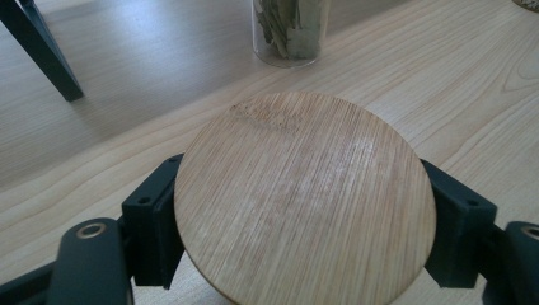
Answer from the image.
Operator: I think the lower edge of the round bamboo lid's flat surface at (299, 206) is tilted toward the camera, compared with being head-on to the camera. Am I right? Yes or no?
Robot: Yes.
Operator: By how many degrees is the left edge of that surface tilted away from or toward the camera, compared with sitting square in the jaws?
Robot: 2 degrees toward.
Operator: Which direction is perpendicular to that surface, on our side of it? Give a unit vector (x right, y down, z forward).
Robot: x=0.03, y=-0.55, z=-0.83
